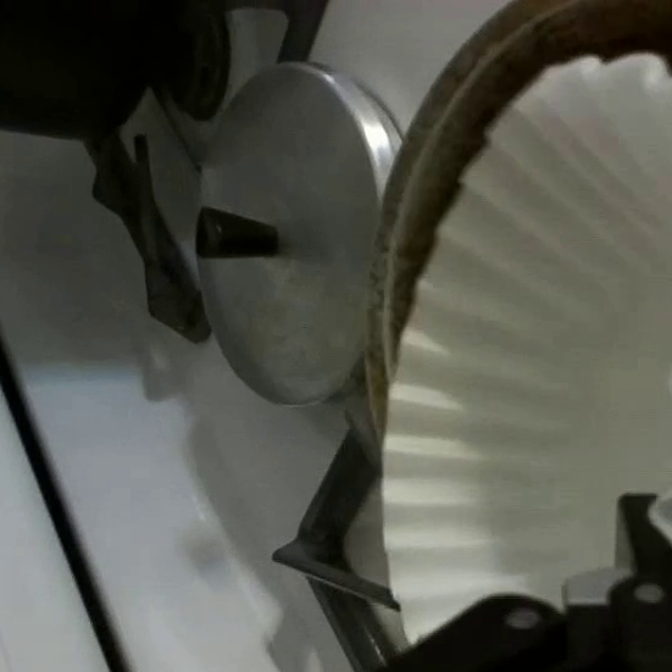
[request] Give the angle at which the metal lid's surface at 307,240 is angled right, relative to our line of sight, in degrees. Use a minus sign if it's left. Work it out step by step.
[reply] Normal (right, down, forward): [-0.78, 0.01, -0.63]
Result: -53
